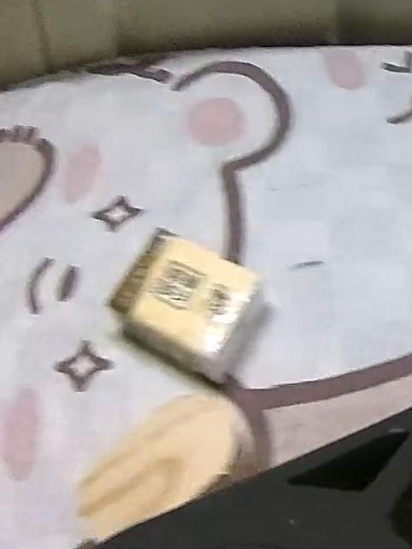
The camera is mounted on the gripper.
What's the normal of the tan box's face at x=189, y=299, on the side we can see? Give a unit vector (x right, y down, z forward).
(-0.25, -0.56, -0.79)
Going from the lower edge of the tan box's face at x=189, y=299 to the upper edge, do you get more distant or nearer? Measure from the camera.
more distant
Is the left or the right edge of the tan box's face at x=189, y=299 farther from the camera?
left
